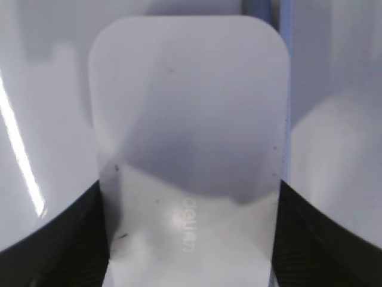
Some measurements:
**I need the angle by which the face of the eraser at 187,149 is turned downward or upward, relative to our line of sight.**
Down by 20 degrees.

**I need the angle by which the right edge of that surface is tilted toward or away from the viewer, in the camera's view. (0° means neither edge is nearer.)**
Away by 1 degree.

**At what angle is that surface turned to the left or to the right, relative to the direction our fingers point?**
0 degrees.

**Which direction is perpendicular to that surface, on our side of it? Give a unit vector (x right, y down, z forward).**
(0.02, 0.32, -0.95)

